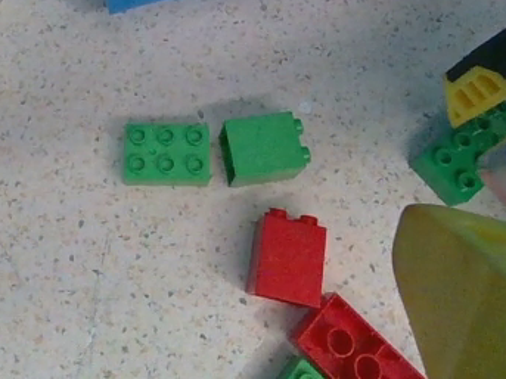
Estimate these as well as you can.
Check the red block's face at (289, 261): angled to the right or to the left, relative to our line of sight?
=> Right.
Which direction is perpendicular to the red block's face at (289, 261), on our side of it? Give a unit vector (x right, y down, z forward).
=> (0.12, -0.11, -0.99)
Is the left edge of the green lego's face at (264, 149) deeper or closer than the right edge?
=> Closer.
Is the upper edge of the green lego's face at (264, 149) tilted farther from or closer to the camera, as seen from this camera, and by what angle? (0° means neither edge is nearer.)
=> 13 degrees farther.
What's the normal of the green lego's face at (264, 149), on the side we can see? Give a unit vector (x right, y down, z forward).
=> (0.15, -0.16, -0.97)
